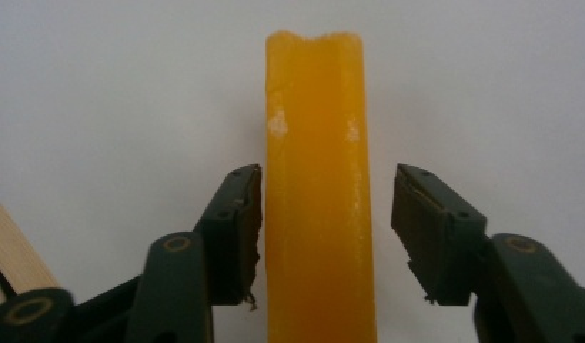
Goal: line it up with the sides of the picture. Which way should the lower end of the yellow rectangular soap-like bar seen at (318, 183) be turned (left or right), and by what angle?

Turn it 3° left.

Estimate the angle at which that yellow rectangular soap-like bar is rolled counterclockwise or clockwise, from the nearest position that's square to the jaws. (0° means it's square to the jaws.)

3° counterclockwise.

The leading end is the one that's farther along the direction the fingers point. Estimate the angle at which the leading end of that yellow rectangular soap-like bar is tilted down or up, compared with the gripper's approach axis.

65° up.

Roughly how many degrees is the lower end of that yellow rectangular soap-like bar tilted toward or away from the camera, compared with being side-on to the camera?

7° toward the camera.

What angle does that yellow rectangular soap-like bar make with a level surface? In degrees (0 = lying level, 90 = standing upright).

1°.

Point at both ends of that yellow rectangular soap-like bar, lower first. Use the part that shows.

(326, 342) and (310, 30)

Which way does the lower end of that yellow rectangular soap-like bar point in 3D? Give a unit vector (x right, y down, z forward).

(0.04, 0.99, -0.14)

